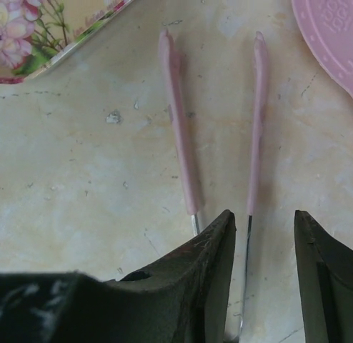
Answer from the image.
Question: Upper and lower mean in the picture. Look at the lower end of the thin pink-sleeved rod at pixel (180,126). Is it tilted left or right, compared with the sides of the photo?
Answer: right

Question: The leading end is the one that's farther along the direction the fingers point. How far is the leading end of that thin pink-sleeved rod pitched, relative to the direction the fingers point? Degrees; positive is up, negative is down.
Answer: 46

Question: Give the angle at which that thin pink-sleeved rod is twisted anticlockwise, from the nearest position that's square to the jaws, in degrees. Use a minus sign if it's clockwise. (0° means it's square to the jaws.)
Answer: 11

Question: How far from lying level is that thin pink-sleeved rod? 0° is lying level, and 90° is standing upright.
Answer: 2 degrees

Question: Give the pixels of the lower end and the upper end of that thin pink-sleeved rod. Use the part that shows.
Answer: (194,214) and (164,29)

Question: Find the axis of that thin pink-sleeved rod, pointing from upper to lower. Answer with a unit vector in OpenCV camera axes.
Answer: [0.16, 0.99, 0.05]

